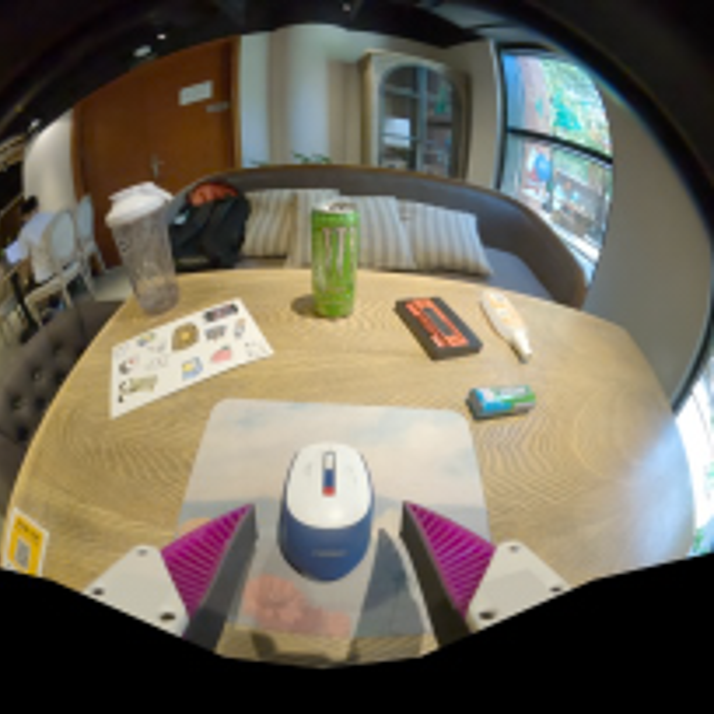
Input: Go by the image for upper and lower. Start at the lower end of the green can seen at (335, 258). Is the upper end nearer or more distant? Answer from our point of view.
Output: nearer
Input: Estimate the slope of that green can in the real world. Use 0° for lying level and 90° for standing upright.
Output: 89°
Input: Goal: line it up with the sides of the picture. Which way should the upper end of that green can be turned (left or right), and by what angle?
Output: turn it 1° left
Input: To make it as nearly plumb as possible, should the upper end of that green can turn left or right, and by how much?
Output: 0°
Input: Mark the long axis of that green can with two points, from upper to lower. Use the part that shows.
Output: (336, 201) and (333, 316)
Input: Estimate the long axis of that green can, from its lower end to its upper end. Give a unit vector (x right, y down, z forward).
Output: x=0.08, y=-0.74, z=-0.66
